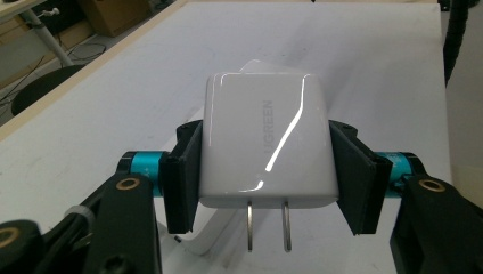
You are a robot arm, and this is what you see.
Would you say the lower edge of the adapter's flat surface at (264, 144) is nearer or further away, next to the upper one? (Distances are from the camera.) nearer
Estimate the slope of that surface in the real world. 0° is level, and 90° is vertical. 20 degrees
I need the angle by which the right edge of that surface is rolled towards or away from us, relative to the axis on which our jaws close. towards by 1 degree
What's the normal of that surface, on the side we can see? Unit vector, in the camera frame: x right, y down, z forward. [-0.02, -0.42, -0.91]
